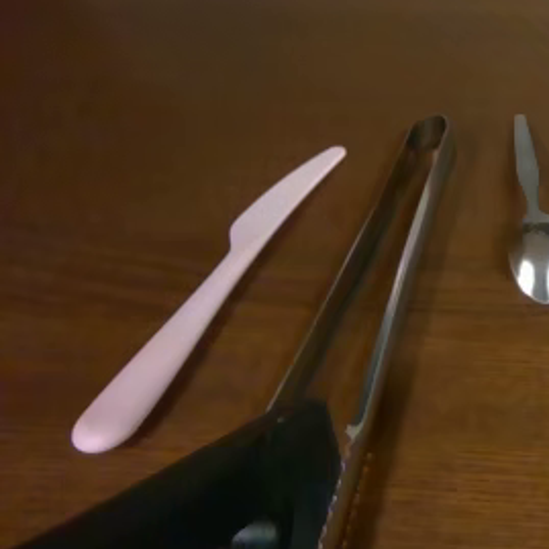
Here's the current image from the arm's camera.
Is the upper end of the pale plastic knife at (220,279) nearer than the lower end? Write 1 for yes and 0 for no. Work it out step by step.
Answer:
Ends: upper (328,139); lower (86,452)
Axis, lower to upper (right, down, forward): x=0.44, y=-0.73, z=0.52
Result: 0
